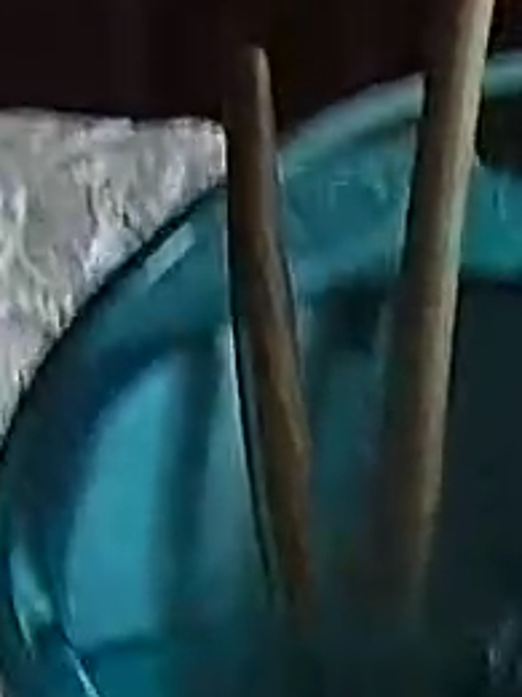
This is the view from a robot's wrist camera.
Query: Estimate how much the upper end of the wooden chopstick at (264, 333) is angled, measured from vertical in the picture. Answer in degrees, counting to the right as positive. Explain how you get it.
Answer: Ends: upper (247, 47); lower (300, 620)
Result: -5
